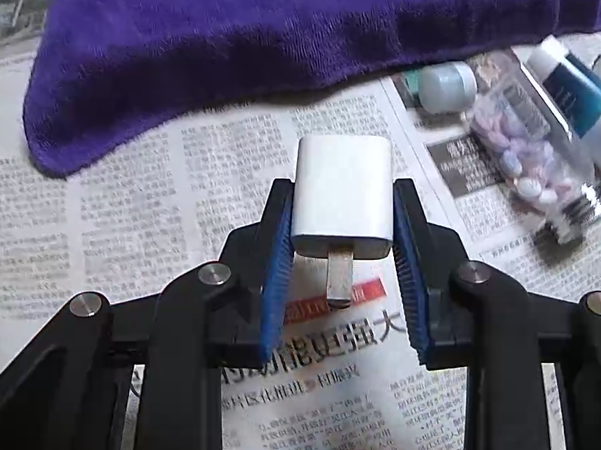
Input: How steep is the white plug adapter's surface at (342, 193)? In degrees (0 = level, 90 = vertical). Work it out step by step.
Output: Normal (right, down, forward): [-0.15, -0.25, -0.96]
Up: [0.07, -0.36, -0.93]
Result: 14 deg
